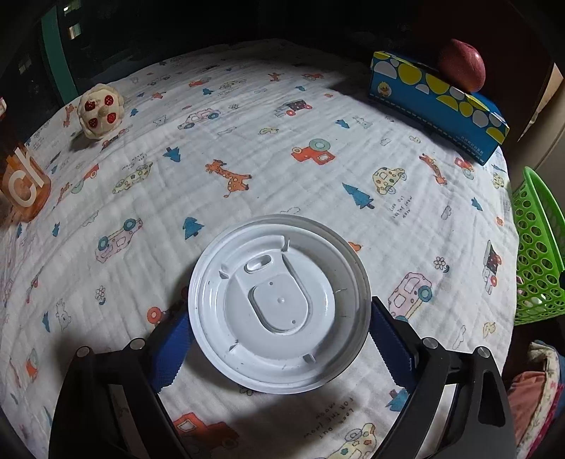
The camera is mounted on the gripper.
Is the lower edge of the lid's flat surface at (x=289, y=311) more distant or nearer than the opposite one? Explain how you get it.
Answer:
Normal (right, down, forward): x=0.05, y=-0.49, z=-0.87
Result: Nearer.
